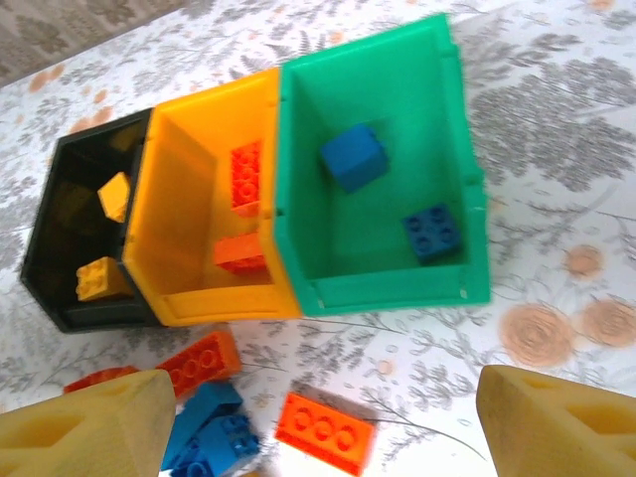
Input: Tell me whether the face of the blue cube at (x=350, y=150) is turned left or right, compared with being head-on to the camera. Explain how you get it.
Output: Normal (right, down, forward): [-0.33, -0.31, -0.89]
Result: Left
